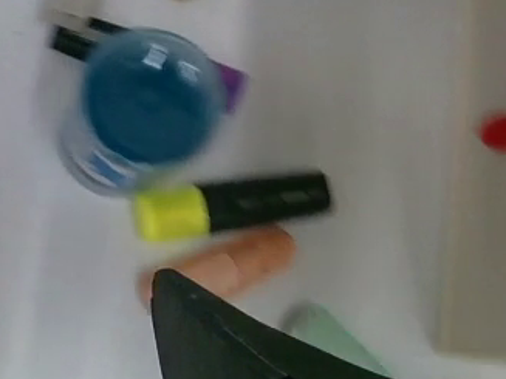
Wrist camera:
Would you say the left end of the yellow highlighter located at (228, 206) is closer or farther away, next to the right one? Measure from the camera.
Closer.
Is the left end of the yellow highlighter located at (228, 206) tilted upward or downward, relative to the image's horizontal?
Down.
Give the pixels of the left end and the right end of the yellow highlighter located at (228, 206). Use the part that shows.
(134, 221) and (330, 191)
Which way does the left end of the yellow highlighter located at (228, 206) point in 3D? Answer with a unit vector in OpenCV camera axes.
x=-0.87, y=0.14, z=-0.47
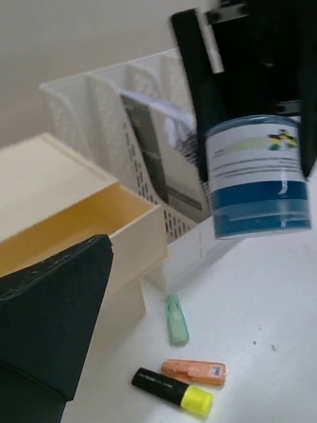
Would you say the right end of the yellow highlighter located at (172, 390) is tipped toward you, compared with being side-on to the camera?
Yep.
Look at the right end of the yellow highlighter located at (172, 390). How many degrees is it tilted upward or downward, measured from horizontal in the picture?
Down by 24 degrees.
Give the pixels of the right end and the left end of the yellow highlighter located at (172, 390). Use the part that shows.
(211, 407) and (134, 374)
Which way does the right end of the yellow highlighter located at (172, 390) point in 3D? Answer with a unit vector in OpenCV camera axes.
x=0.85, y=0.23, z=-0.48
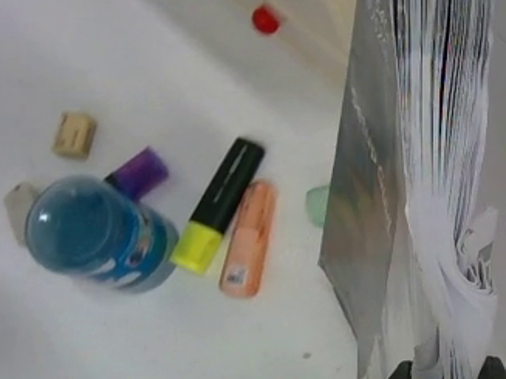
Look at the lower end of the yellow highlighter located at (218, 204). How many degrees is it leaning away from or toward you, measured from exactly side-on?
Toward by 7 degrees.
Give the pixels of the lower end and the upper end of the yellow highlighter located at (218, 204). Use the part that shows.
(183, 268) and (254, 141)
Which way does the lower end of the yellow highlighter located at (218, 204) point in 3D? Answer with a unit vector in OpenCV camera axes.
x=-0.47, y=0.87, z=-0.17
